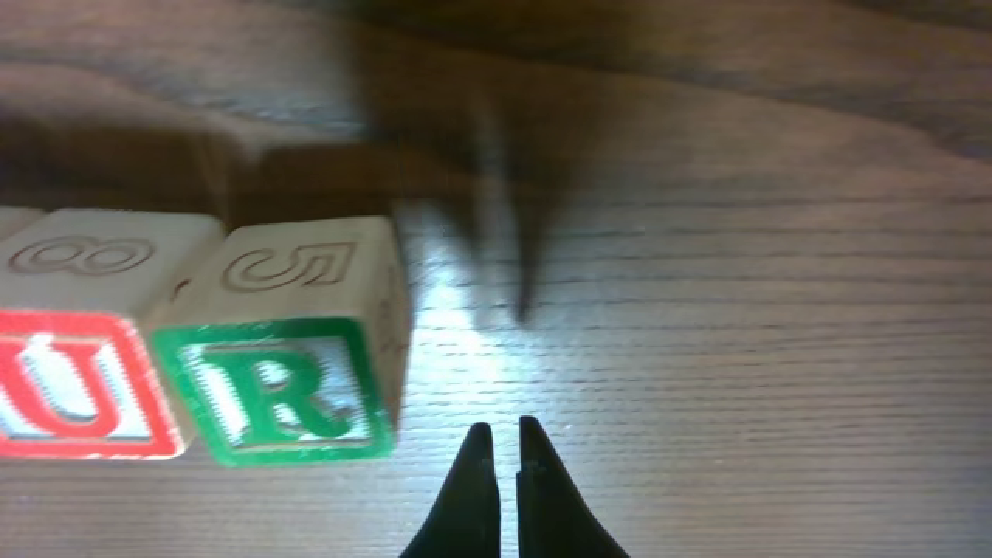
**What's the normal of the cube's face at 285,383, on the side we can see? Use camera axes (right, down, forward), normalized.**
(0.04, 0.48, -0.87)

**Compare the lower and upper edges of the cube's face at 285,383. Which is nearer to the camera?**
upper

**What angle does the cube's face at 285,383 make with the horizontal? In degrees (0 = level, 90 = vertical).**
4 degrees

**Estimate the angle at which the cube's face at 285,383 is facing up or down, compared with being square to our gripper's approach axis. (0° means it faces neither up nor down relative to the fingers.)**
down by 4 degrees

